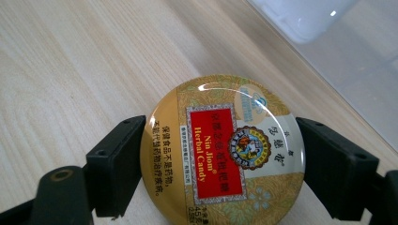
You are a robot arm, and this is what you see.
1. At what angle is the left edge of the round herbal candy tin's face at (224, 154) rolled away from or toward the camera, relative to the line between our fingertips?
0°
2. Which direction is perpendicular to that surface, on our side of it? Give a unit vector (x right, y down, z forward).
[0.00, -0.20, -0.98]
